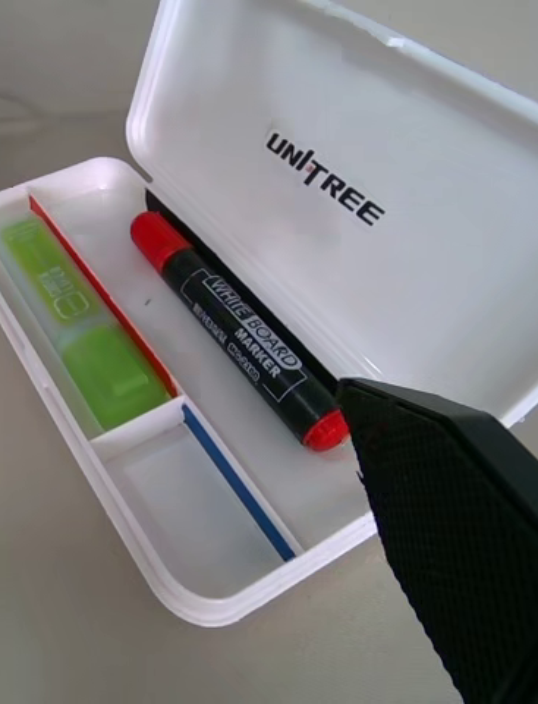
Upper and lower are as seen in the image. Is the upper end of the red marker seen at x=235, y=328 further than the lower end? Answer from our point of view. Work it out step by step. Ends: upper x=137, y=217; lower x=338, y=445
Axis, lower to upper (right, down, forward): x=-0.60, y=-0.69, z=0.42
Result: yes
